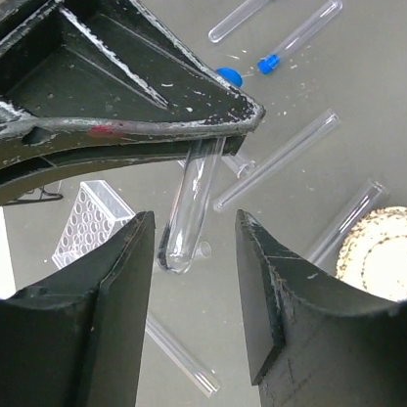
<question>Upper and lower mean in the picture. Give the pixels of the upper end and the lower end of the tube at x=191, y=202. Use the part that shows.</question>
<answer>x=209, y=133 and x=172, y=272</answer>
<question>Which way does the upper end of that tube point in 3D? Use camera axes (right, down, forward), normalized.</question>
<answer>(0.21, -0.87, 0.45)</answer>
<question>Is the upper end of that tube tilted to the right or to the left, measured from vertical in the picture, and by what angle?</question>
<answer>right by 15°</answer>
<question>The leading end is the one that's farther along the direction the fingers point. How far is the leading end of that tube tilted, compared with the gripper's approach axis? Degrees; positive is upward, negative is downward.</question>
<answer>9</answer>
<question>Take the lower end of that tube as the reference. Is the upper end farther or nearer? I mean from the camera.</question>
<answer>farther</answer>
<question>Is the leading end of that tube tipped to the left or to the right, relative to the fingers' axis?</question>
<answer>right</answer>
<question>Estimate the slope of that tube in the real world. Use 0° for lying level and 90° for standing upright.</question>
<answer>34°</answer>
